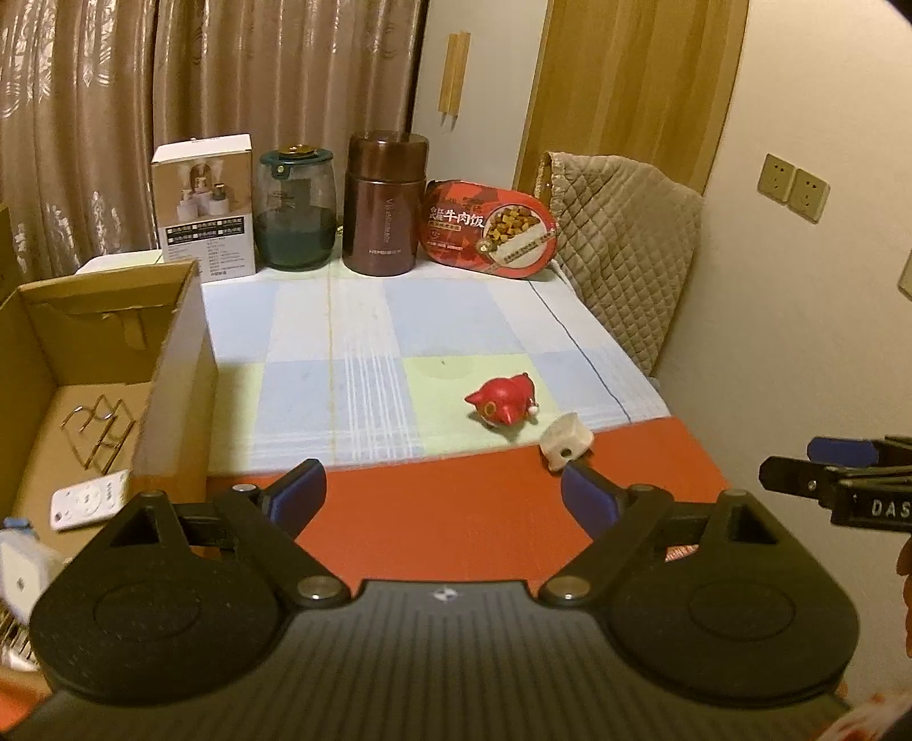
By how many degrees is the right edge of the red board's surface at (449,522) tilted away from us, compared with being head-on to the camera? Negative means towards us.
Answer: 9
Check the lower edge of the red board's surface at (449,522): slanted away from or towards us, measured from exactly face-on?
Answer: towards
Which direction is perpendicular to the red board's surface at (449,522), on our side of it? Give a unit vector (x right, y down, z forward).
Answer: x=0.15, y=-0.76, z=-0.63
